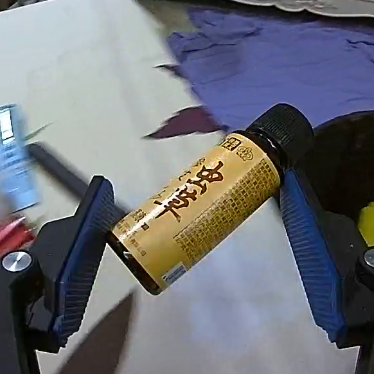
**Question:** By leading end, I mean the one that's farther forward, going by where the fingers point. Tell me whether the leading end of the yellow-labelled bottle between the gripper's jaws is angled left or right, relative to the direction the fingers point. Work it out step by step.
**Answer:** Ends: right [301, 113]; left [130, 271]
Axis, left to right (right, down, forward): (0.72, -0.63, 0.29)
Fingers: (0.01, -0.50, 0.87)
Result: Right.

